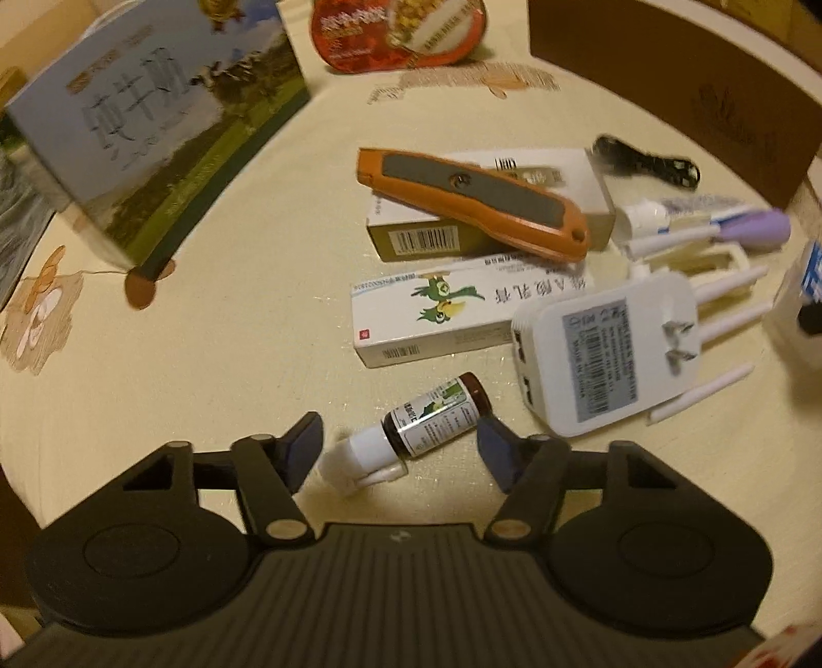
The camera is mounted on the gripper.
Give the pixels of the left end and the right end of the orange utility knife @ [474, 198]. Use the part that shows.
[356, 161] and [589, 244]
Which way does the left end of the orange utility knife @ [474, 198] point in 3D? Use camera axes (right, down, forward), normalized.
(-0.82, -0.44, 0.36)
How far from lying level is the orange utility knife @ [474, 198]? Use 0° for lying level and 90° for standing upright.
0°
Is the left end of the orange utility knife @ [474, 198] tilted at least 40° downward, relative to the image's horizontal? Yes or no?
no
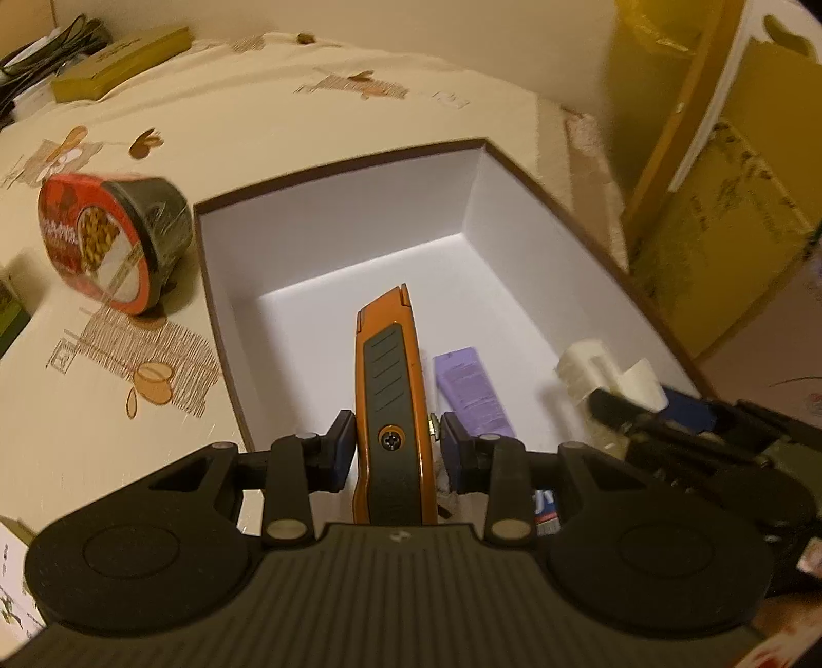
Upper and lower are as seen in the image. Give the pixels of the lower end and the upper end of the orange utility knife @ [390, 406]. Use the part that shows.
[397, 526] and [384, 284]
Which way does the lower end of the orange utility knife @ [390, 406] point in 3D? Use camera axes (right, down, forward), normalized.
(0.08, 0.82, -0.56)
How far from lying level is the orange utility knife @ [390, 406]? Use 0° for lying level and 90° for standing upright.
3°
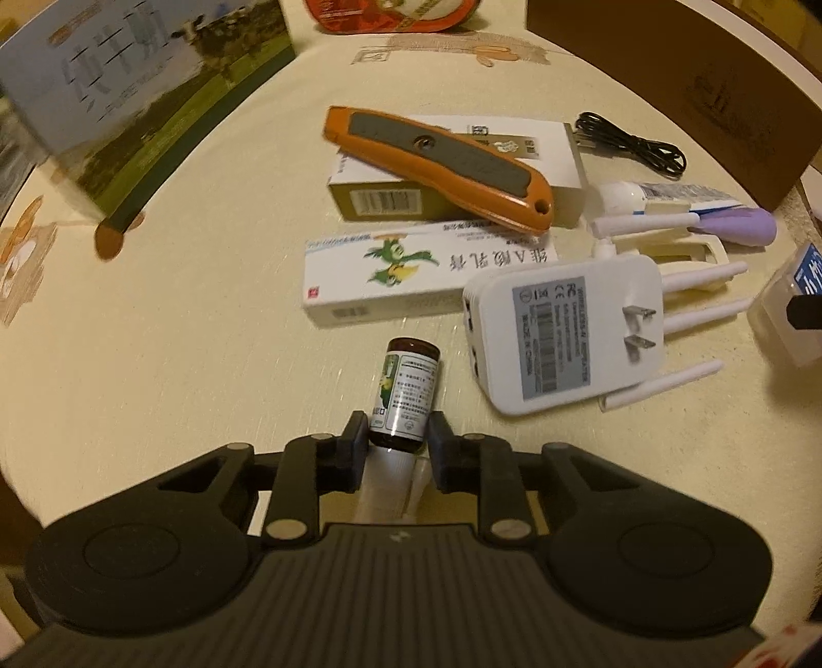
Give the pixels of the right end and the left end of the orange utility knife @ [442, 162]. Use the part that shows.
[554, 216] and [325, 119]
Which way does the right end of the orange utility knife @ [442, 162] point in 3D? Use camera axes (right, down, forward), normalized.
(0.81, 0.52, -0.28)
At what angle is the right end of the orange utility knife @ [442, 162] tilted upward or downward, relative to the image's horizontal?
down by 23°
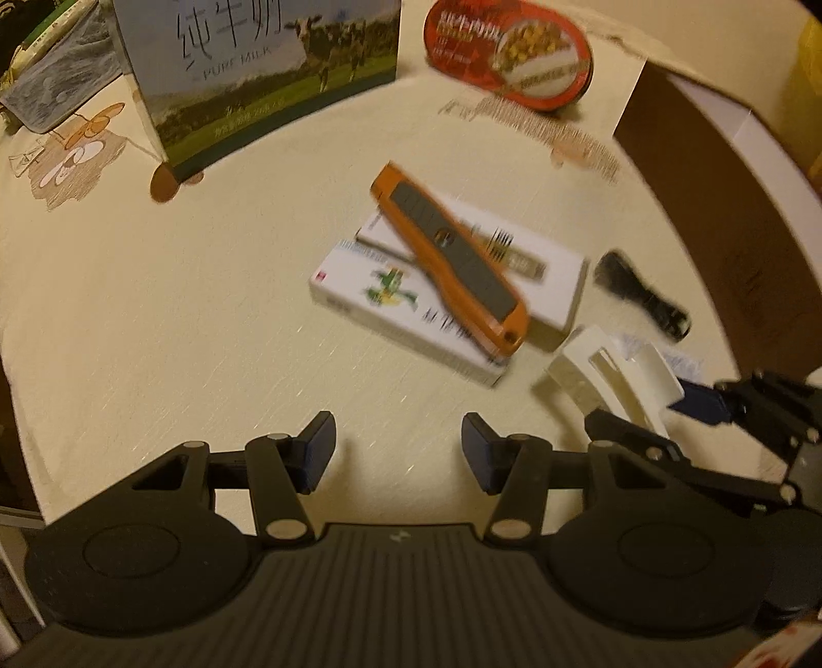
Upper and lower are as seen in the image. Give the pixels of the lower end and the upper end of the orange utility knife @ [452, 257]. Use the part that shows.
[517, 350] and [382, 168]
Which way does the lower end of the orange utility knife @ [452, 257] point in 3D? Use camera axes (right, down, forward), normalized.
(0.50, 0.81, -0.31)
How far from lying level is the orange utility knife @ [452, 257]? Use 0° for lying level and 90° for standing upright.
1°
